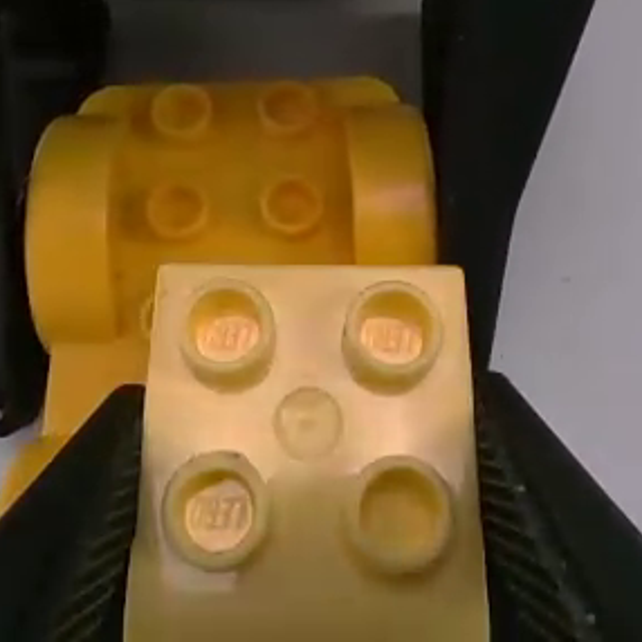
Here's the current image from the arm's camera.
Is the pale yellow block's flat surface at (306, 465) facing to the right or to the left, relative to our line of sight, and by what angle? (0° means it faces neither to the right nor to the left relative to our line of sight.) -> Left by 2°
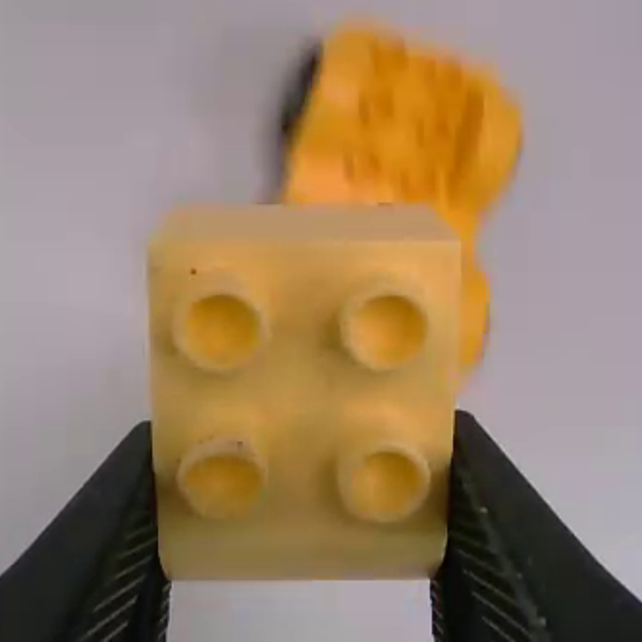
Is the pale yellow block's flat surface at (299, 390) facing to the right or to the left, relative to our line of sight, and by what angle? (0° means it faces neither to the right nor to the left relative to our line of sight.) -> Right by 1°
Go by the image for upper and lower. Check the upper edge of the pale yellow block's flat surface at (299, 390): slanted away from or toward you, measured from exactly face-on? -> Toward
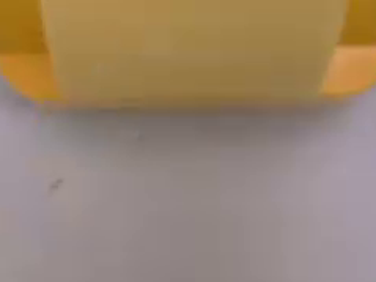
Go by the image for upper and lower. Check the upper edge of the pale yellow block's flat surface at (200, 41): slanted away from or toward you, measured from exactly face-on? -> Toward
